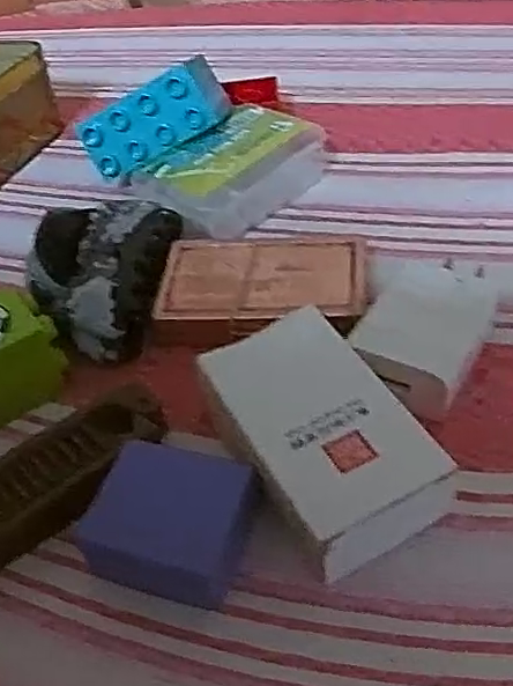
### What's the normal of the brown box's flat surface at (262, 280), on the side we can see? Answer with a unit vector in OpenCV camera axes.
x=-0.15, y=-0.65, z=-0.74

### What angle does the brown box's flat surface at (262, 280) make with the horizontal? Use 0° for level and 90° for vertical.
3 degrees.

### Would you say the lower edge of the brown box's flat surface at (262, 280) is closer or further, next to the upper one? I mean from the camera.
Closer.

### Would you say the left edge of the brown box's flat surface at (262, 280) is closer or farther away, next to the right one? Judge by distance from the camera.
Farther away.

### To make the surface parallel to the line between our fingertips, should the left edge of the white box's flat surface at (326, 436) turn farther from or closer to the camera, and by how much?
Turn it 9 degrees closer to the camera.

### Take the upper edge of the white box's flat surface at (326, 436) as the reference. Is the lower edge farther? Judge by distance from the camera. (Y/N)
N

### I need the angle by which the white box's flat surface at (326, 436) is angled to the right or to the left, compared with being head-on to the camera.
6 degrees left.

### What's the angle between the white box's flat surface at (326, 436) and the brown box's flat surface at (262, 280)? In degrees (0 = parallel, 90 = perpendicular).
3 degrees.

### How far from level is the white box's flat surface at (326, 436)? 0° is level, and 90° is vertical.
1 degree.

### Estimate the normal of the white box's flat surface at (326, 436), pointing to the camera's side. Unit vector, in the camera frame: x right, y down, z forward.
x=-0.15, y=-0.69, z=-0.71

